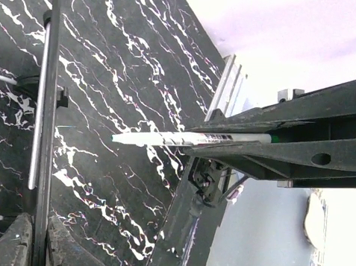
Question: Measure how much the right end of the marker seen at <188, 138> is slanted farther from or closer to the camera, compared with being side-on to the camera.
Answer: 28° farther

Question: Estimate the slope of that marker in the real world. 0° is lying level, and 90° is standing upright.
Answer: 32°

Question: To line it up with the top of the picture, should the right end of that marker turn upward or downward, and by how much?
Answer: 0°

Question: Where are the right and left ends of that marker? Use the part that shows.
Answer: <277, 138> and <113, 139>

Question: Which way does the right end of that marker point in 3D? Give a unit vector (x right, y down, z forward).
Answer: [0.91, 0.02, 0.42]

